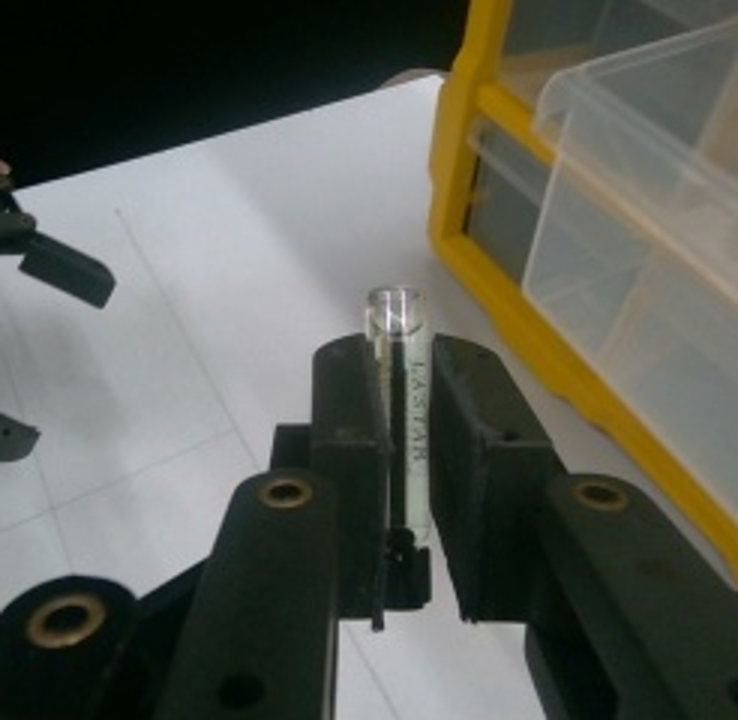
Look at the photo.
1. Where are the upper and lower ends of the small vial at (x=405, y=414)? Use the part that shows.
(x=395, y=286) and (x=415, y=547)
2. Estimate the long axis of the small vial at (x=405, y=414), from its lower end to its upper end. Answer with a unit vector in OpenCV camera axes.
[-0.08, -1.00, -0.05]
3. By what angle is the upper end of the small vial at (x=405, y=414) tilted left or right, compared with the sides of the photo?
4 degrees left.
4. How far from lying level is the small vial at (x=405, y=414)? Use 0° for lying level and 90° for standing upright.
41 degrees.
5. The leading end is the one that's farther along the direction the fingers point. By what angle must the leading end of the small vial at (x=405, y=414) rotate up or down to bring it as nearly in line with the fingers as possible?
Turn it 75 degrees down.
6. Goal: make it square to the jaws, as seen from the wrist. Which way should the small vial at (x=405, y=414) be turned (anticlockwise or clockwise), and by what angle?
Turn it 5 degrees clockwise.
